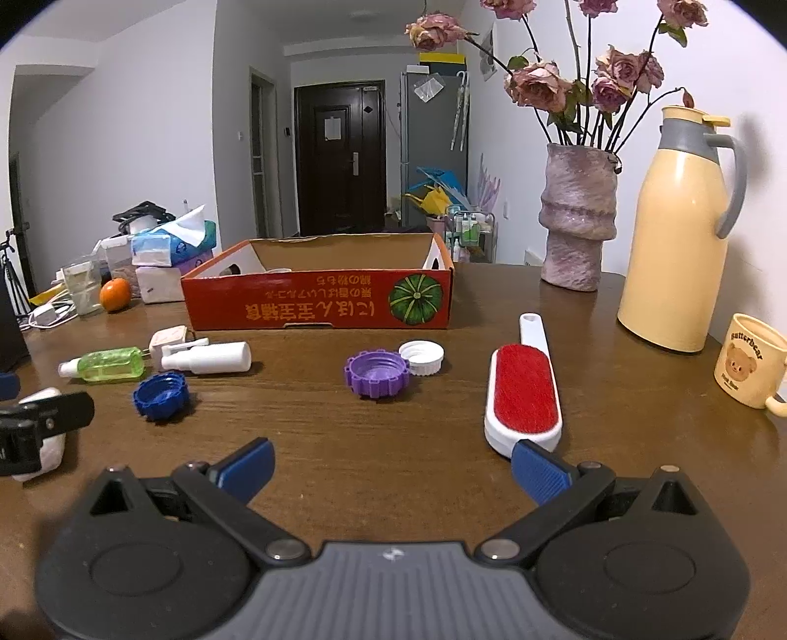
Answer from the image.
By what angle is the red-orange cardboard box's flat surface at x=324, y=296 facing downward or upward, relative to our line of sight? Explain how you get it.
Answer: Normal (right, down, forward): x=-0.03, y=0.44, z=-0.90
Result: Down by 23°
